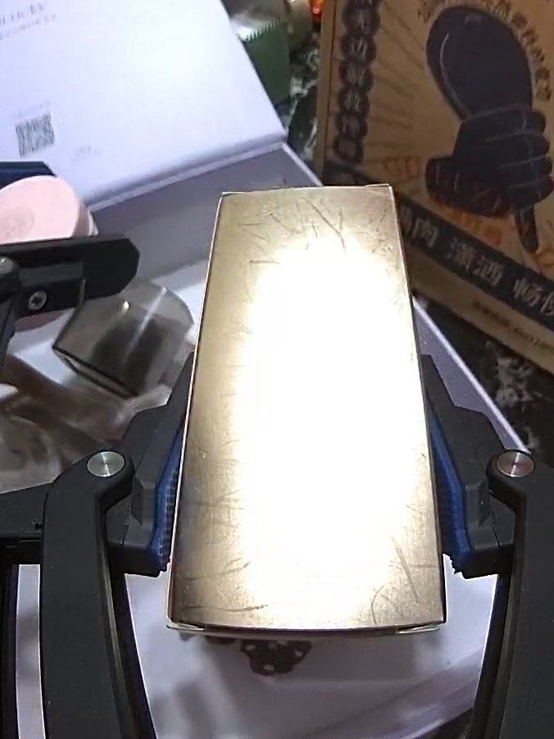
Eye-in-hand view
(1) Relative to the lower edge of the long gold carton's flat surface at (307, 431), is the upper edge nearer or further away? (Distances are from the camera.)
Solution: further away
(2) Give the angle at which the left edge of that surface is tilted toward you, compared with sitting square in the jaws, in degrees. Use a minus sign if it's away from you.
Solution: -1
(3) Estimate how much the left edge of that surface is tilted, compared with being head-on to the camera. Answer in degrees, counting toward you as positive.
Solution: -1
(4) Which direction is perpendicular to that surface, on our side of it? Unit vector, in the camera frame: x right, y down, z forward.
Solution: (-0.07, -0.43, -0.90)
